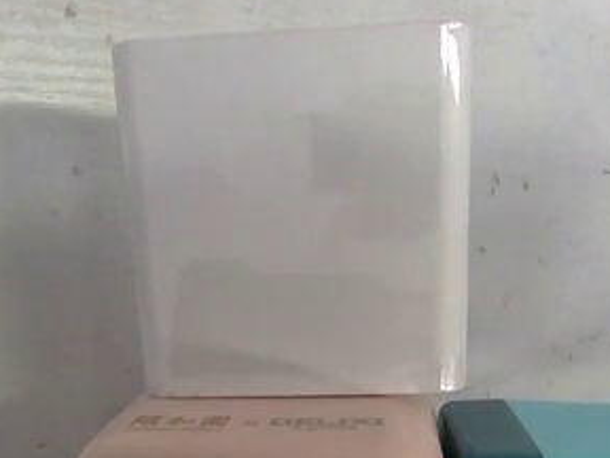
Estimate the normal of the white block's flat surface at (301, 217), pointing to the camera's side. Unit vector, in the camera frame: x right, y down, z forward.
[-0.01, -0.03, -1.00]
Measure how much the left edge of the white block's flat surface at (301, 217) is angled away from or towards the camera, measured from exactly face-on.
1 degree away from the camera
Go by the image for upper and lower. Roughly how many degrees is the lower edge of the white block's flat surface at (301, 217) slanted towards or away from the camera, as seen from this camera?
2 degrees towards the camera
